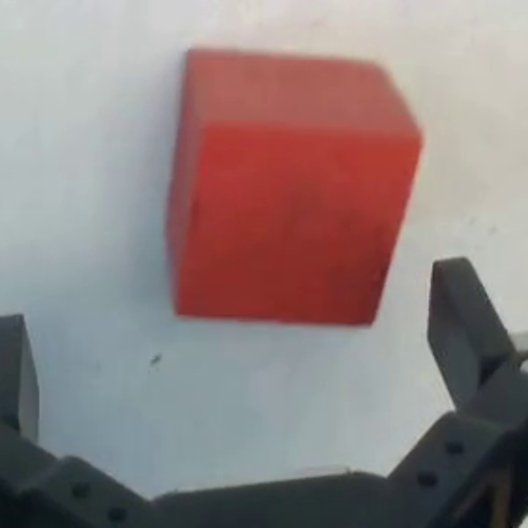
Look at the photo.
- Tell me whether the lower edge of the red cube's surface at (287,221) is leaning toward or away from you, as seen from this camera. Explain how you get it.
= Normal (right, down, forward): x=0.10, y=0.47, z=-0.87
Result: away from me
